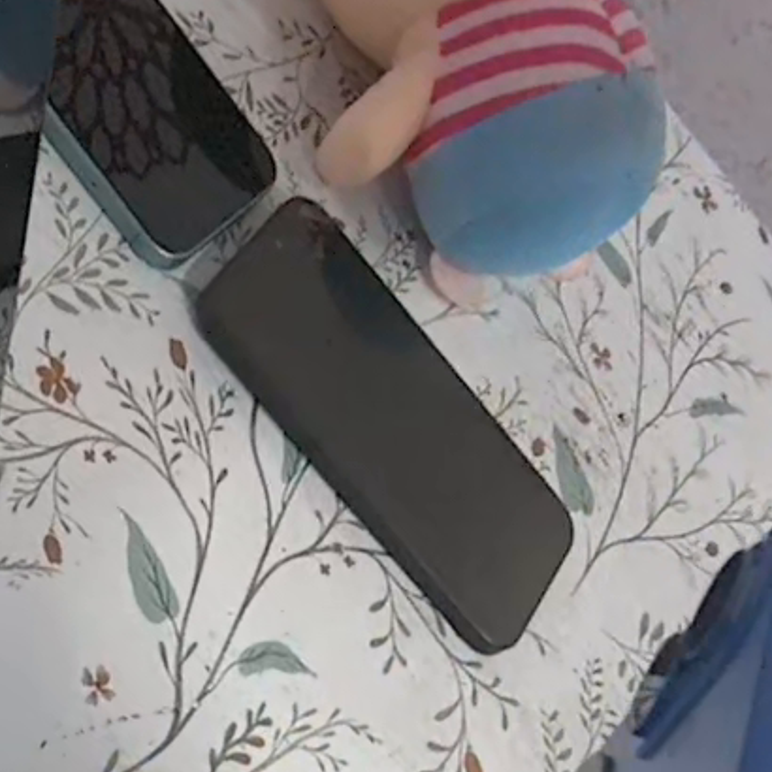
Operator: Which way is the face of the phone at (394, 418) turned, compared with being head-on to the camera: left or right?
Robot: right
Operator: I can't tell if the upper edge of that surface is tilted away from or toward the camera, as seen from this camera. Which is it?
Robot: away from the camera
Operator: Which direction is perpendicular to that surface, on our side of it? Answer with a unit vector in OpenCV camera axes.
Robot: [0.64, -0.44, -0.63]
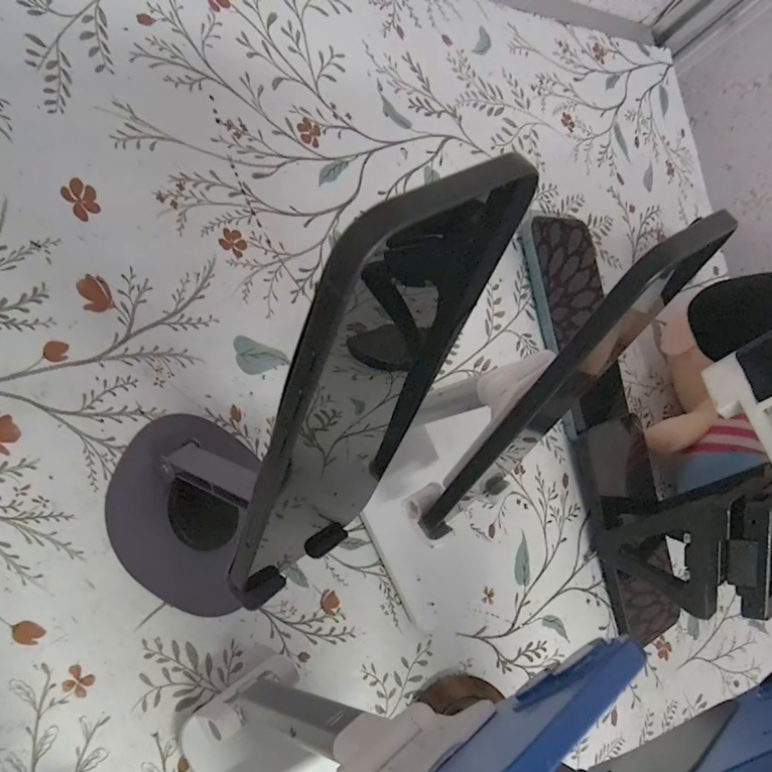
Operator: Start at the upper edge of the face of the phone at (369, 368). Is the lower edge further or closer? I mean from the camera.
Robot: further
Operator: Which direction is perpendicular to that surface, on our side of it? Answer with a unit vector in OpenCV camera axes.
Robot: [0.68, 0.66, -0.32]
